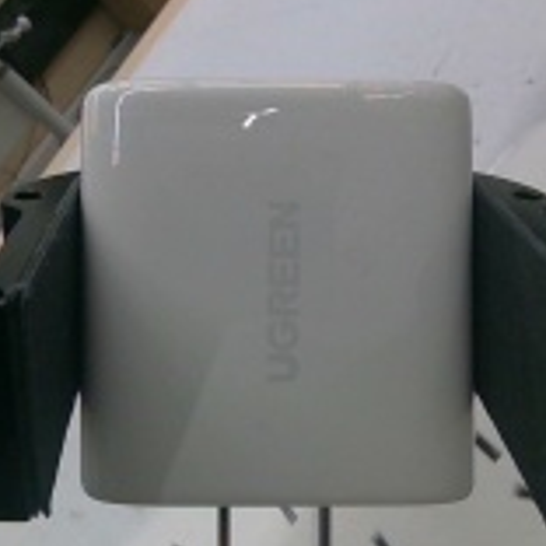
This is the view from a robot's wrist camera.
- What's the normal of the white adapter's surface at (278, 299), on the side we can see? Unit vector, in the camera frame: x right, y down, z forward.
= (0.05, 0.02, -1.00)
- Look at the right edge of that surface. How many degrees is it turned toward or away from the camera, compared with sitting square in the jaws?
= Toward by 2°
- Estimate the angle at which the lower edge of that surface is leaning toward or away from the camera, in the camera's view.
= Away by 3°
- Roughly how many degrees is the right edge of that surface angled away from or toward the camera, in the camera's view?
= Away by 3°
